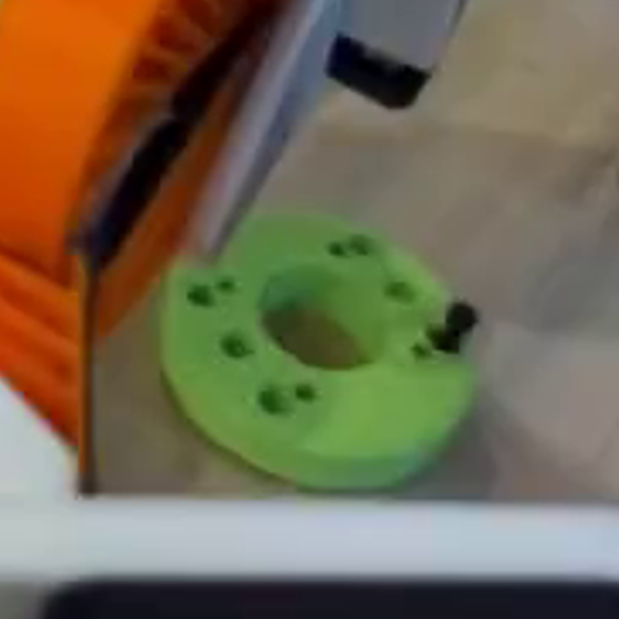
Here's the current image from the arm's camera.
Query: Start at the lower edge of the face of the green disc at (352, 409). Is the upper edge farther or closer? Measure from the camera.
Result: farther
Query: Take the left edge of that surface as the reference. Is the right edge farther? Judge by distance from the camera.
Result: yes
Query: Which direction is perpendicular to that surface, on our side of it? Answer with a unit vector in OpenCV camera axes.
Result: [0.26, -0.64, -0.72]
